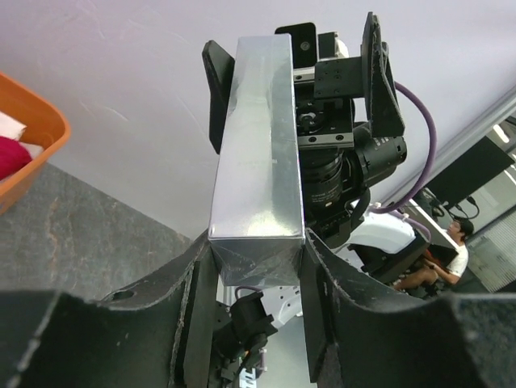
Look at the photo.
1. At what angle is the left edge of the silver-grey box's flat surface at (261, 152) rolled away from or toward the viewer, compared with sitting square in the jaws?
Away from the viewer by 3°
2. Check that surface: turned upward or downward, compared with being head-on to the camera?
Upward
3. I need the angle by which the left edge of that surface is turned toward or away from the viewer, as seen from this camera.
Away from the viewer by 5°
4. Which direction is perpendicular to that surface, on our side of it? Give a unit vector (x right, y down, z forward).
x=-0.07, y=-0.61, z=-0.79
